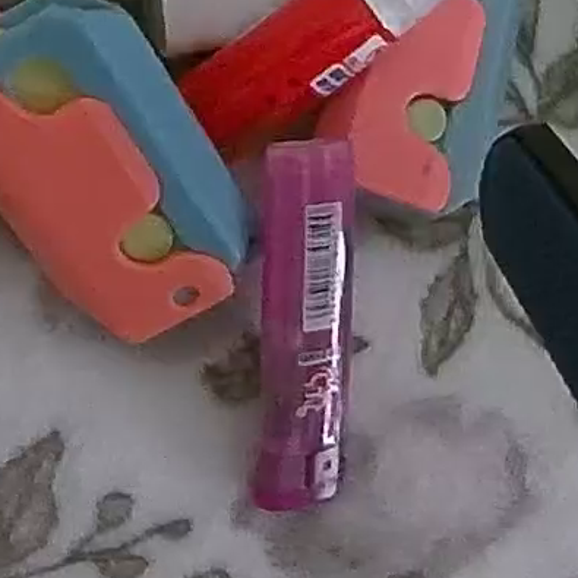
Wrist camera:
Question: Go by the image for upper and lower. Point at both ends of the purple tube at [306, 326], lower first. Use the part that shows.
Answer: [298, 511] and [307, 140]

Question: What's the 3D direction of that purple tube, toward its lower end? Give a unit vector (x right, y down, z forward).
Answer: (0.01, 0.97, 0.25)

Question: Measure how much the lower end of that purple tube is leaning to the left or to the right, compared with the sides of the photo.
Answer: to the left by 1 deg

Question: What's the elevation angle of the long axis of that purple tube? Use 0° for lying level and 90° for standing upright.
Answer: 17 deg

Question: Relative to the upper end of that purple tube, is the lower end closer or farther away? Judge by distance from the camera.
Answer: farther away

